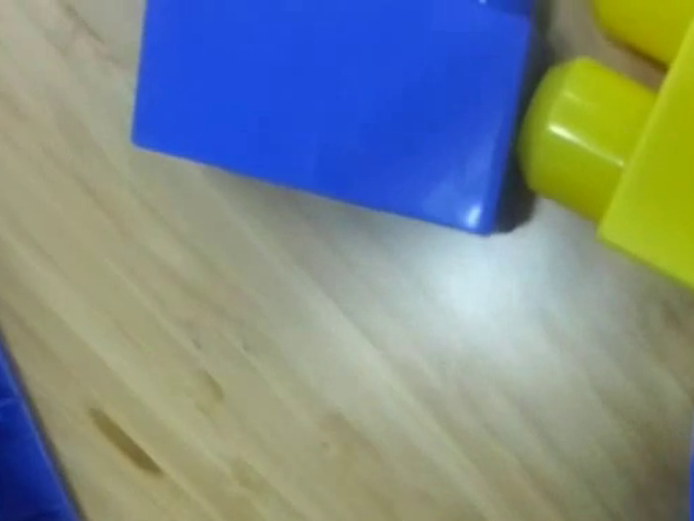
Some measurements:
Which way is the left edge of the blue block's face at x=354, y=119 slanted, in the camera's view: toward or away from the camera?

away from the camera

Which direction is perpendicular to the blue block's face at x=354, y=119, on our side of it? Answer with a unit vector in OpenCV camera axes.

(-0.30, 0.06, -0.95)

